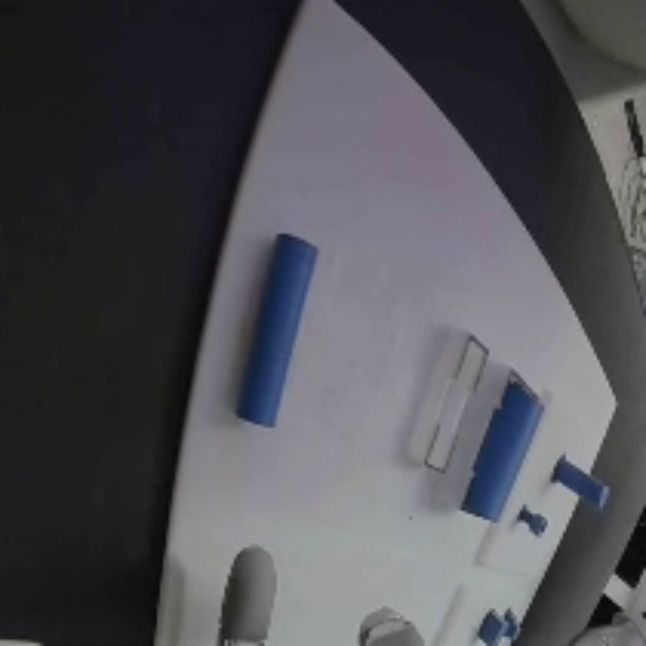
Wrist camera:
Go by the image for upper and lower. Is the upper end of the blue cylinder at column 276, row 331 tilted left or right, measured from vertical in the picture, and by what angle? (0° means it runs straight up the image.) right by 13 degrees
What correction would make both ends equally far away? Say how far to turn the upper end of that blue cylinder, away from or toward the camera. turn it toward the camera by 2 degrees
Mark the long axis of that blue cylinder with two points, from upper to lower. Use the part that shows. column 299, row 238 and column 255, row 423
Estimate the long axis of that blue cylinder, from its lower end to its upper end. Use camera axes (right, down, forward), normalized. x=0.30, y=-0.95, z=0.07
